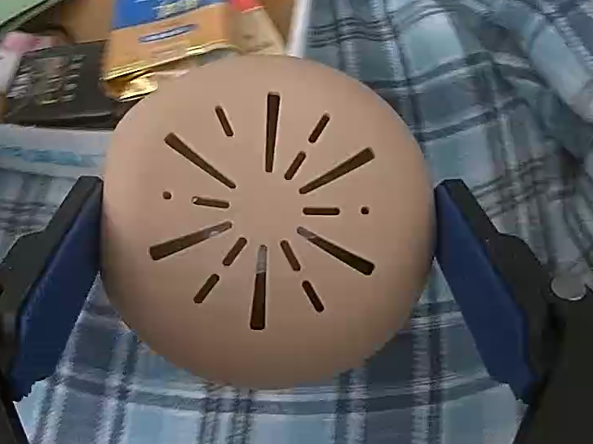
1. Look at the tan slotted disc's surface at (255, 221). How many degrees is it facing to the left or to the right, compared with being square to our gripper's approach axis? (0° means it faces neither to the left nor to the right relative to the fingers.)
Right by 4 deg.
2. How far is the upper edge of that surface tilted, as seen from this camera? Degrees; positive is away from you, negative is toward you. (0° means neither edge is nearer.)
9
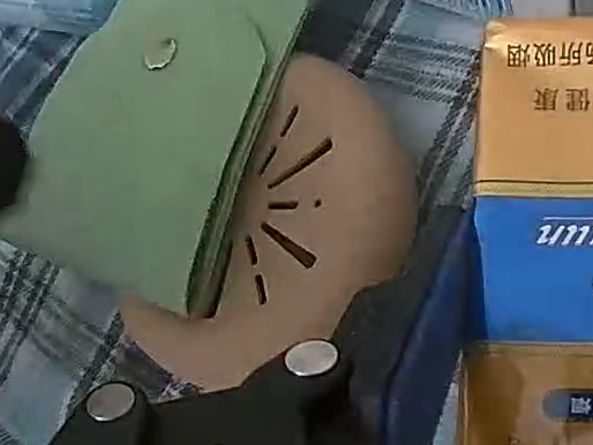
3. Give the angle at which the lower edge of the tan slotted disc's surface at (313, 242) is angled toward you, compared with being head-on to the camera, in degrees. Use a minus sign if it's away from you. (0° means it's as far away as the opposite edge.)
21
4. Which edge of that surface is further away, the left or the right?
Left.
